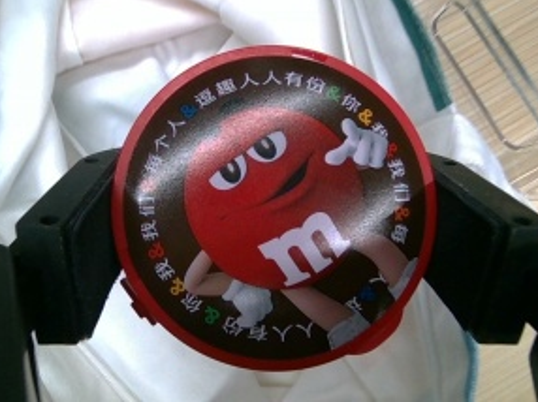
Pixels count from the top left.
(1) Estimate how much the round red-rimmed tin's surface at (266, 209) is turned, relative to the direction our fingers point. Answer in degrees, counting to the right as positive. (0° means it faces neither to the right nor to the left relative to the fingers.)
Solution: 0
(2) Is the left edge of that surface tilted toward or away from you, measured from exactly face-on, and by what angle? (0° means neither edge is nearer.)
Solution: 4 degrees toward me
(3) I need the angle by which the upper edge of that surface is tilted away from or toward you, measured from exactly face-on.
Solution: 3 degrees toward me
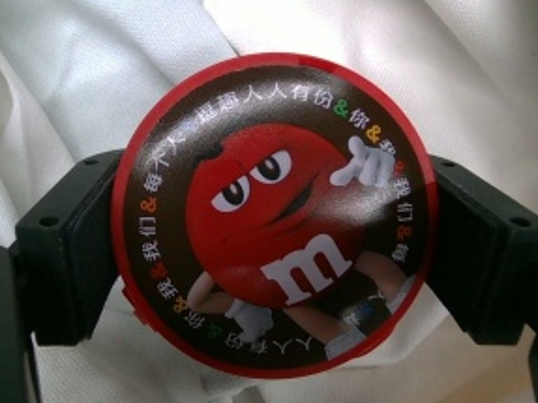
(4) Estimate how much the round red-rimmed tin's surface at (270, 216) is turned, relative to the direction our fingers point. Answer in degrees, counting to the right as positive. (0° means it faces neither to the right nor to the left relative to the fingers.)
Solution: 3
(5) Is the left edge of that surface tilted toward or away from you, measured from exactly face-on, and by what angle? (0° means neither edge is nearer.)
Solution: 7 degrees toward me
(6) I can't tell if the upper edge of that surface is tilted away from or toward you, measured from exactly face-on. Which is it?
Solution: Toward me
